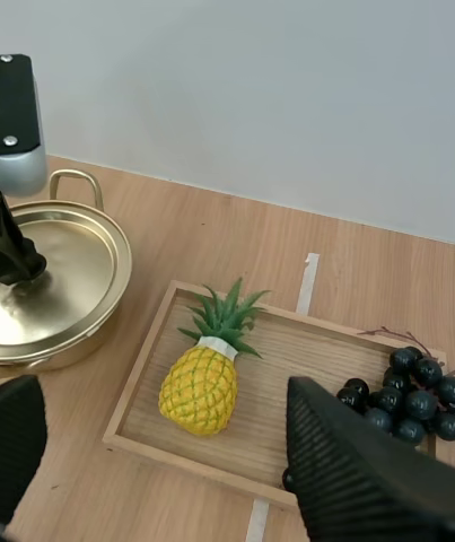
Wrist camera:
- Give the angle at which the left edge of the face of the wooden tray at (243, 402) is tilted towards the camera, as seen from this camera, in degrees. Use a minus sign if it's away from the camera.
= 3
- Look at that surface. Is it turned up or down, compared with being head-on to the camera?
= Up
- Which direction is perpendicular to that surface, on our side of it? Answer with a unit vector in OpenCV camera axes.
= [0.02, -0.56, -0.83]
